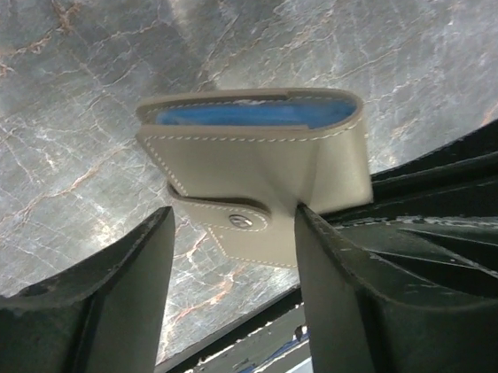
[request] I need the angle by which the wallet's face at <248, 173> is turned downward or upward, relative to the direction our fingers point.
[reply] 2 degrees downward
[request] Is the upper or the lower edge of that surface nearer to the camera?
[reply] the upper edge
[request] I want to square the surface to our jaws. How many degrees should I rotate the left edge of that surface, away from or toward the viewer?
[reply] turn it 14 degrees toward the viewer
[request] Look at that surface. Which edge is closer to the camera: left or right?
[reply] the right edge
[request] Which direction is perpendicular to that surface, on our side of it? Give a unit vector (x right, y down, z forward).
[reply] (-0.22, 0.80, -0.55)
